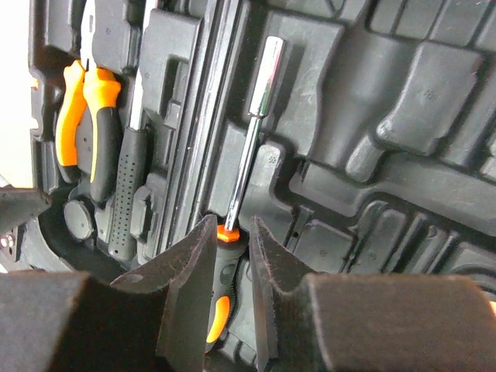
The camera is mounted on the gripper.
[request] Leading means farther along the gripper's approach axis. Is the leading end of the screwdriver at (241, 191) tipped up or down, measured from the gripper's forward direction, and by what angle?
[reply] up by 61°
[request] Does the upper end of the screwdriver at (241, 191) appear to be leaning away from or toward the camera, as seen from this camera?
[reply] toward
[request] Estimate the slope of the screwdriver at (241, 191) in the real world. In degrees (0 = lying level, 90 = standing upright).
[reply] 0°
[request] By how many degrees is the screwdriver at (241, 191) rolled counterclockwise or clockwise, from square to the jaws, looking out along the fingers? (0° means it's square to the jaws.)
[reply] clockwise by 12°
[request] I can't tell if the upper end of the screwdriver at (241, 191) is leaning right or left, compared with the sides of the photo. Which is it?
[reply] right
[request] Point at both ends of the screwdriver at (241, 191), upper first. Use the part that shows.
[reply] (271, 36) and (209, 352)
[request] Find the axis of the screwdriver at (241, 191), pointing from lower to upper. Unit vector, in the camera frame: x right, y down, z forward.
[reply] (0.19, -0.92, -0.35)
